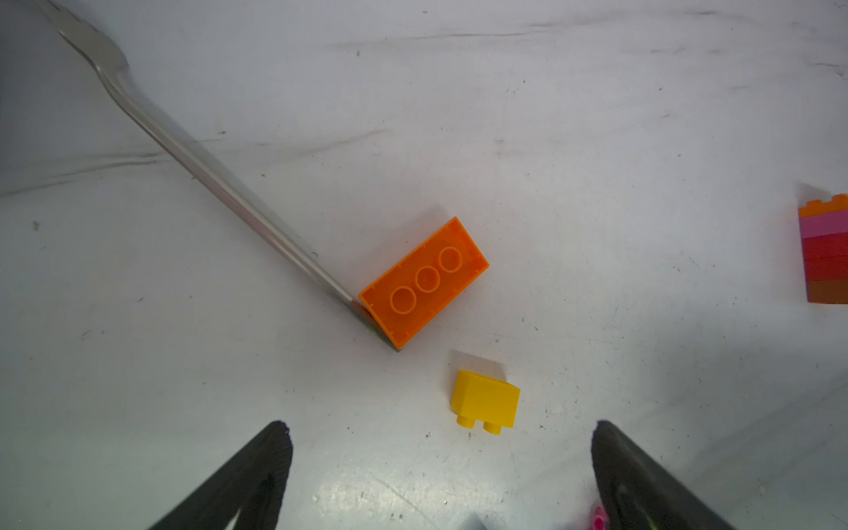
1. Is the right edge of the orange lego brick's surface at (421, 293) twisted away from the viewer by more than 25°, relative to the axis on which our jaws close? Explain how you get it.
Normal (right, down, forward): [0.19, -0.17, -0.97]
Line between the fingertips: [1.00, 0.00, -0.05]
Result: No
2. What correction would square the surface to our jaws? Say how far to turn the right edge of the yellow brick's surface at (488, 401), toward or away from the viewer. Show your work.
Normal (right, down, forward): [0.24, -0.08, -0.97]
Line between the fingertips: [1.00, 0.00, -0.05]
Result: Turn it 17° toward the viewer
